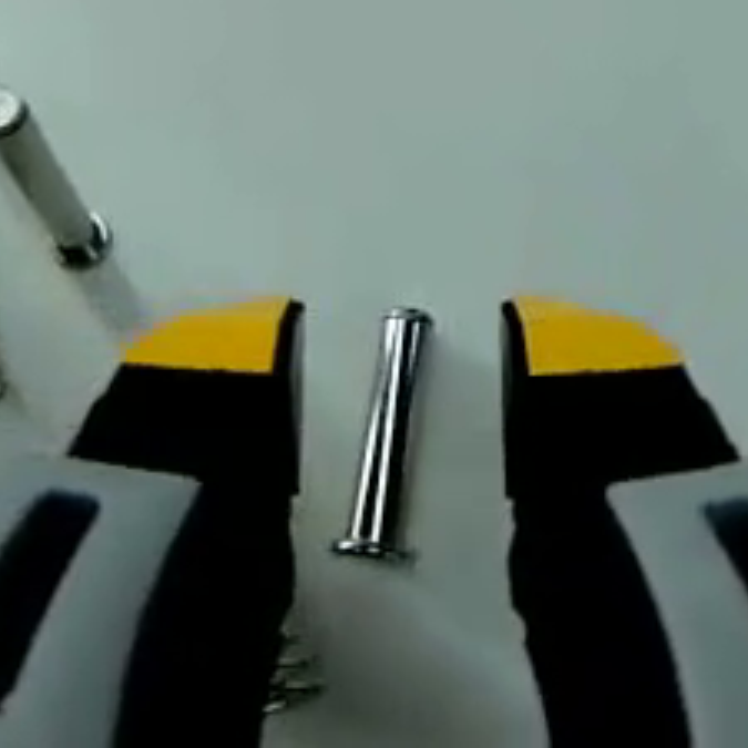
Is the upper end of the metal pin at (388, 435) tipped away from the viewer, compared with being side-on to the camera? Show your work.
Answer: Ends: upper (406, 309); lower (369, 559)
Axis, lower to upper (right, down, forward): x=0.15, y=-0.93, z=0.35
Result: yes
